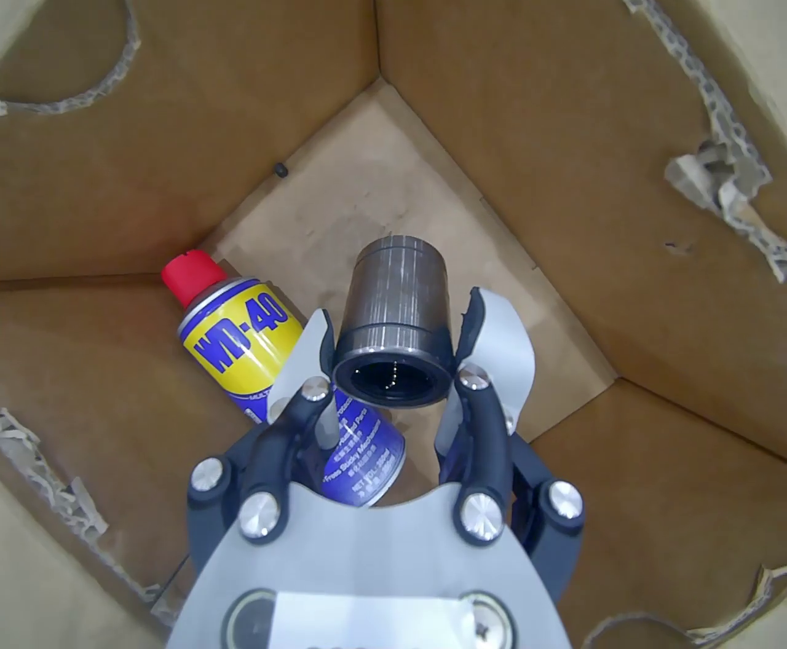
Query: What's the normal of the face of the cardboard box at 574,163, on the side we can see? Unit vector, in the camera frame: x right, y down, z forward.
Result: [-0.76, 0.64, 0.10]
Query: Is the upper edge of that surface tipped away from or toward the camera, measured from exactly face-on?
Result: Toward.
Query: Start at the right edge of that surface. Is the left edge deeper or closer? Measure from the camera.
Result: Deeper.
